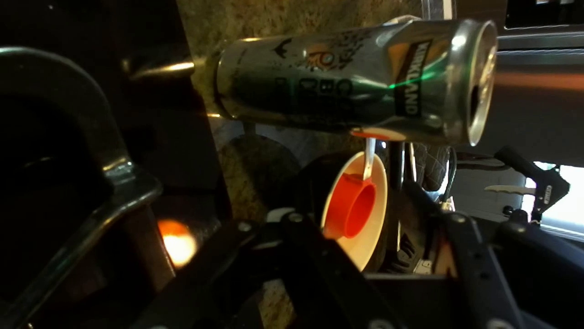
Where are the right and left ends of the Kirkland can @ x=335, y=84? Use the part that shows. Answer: x=494, y=85 and x=192, y=82
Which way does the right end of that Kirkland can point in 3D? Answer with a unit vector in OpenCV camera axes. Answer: x=0.79, y=0.15, z=-0.60
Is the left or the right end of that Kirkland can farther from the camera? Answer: left
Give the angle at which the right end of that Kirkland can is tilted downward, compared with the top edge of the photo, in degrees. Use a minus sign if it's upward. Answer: 0
